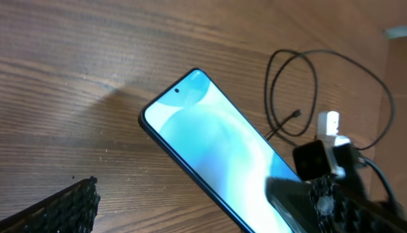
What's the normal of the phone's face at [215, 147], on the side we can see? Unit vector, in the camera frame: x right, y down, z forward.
[0.53, -0.38, -0.76]
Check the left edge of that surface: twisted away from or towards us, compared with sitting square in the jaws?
towards us
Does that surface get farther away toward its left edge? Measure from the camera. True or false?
false
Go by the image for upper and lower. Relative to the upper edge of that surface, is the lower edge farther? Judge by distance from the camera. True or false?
false
